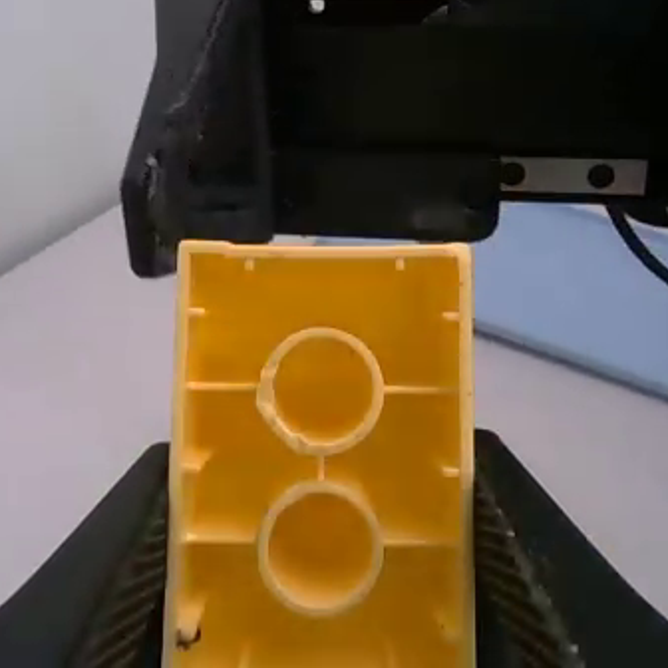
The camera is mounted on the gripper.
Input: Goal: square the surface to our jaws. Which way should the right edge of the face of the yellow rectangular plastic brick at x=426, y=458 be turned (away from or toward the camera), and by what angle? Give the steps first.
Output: Normal (right, down, forward): x=0.01, y=-0.01, z=-1.00
Line between the fingertips: x=1.00, y=-0.01, z=0.02
Result: 0°.
